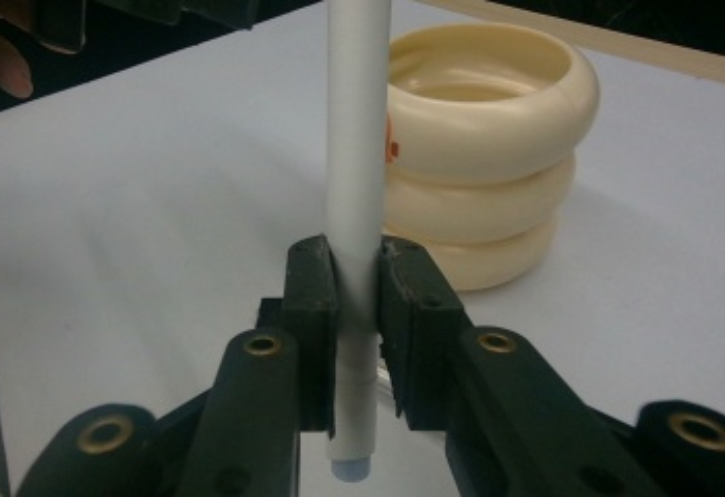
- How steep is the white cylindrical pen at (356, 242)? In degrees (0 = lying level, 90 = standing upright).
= 63 deg.
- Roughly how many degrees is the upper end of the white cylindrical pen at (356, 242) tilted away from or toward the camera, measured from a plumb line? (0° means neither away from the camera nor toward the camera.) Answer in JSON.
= {"direction": "away", "degrees": 27}
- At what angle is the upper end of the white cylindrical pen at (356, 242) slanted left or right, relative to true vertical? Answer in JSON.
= {"direction": "right", "degrees": 5}
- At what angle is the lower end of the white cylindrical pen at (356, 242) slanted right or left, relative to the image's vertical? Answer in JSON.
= {"direction": "none", "degrees": 0}
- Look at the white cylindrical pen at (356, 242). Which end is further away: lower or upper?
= Lower.
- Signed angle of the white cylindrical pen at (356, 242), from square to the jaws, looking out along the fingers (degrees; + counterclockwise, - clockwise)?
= 2
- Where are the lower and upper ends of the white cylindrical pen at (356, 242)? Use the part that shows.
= (354, 480) and (357, 0)
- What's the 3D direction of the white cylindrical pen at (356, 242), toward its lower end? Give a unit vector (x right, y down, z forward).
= (-0.01, 0.95, 0.33)
